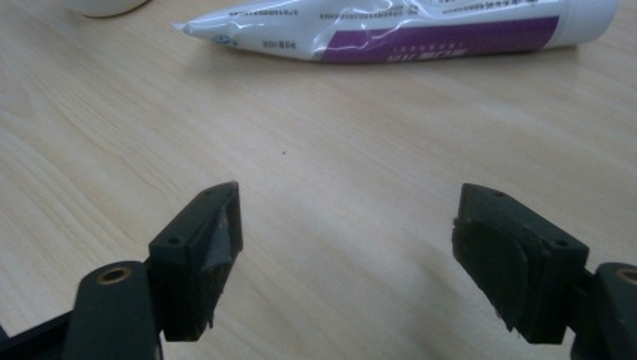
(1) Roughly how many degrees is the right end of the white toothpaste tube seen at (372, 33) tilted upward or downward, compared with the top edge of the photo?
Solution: 1 degree downward
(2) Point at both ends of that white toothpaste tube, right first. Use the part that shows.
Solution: (605, 37) and (176, 31)
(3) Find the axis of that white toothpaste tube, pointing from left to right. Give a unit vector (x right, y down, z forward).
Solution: (0.99, 0.07, -0.12)
